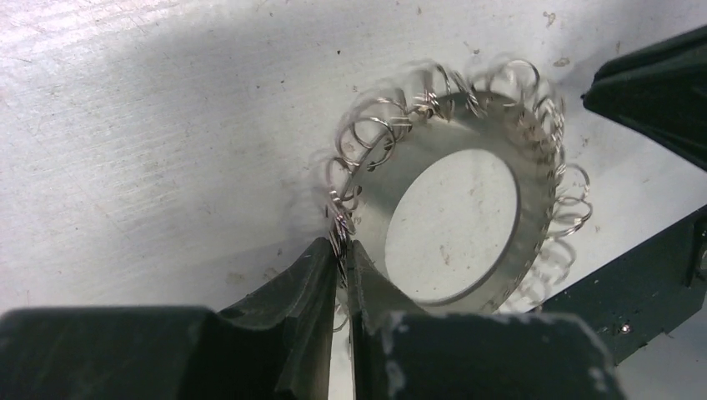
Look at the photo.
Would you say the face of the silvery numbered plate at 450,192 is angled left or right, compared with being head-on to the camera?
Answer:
right
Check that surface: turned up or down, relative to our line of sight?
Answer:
down
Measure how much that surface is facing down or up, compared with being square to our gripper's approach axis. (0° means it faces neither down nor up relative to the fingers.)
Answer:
up by 29 degrees
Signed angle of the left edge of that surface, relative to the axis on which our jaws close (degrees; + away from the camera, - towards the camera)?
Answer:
-24
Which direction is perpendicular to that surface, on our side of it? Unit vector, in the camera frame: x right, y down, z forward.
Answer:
x=0.40, y=0.33, z=-0.85
